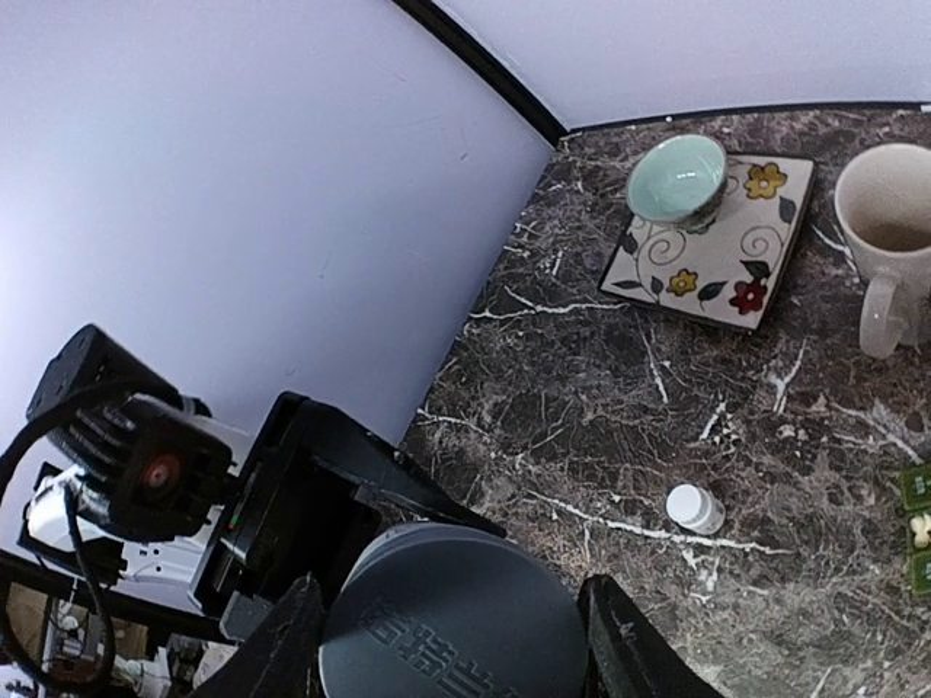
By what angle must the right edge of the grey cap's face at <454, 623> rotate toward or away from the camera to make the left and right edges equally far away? Turn it toward the camera by 2 deg.
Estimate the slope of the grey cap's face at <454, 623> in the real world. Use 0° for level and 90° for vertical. 49 deg.
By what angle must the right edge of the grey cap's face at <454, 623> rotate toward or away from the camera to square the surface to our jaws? Turn it toward the camera by 2 deg.
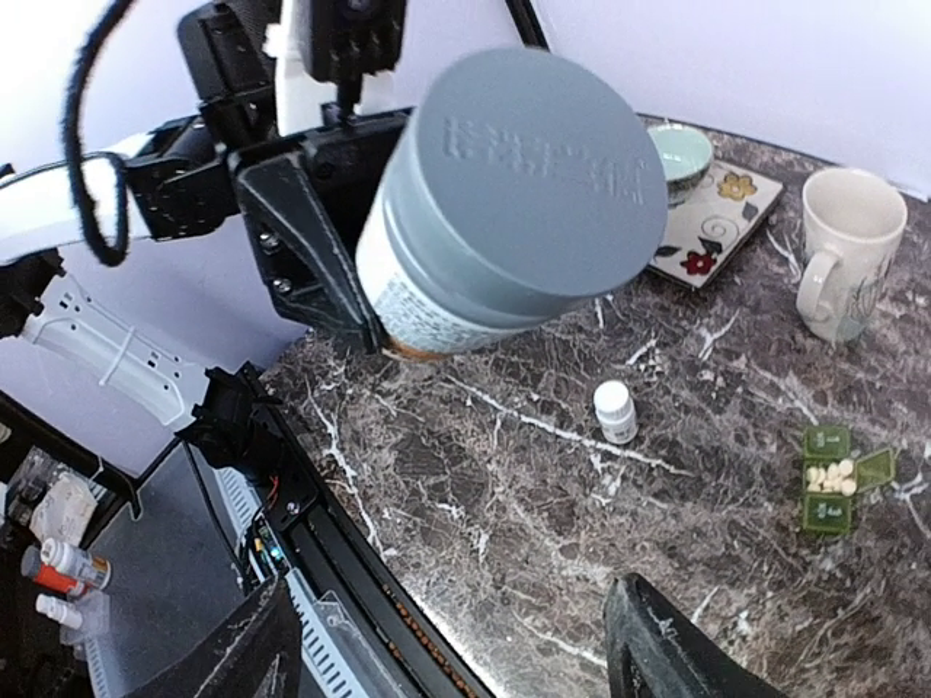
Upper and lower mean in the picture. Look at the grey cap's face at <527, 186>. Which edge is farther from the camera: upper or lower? The upper edge.
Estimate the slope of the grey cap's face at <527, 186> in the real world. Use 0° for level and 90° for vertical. 50 deg.
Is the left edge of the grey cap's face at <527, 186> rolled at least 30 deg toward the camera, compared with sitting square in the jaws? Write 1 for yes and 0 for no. 0
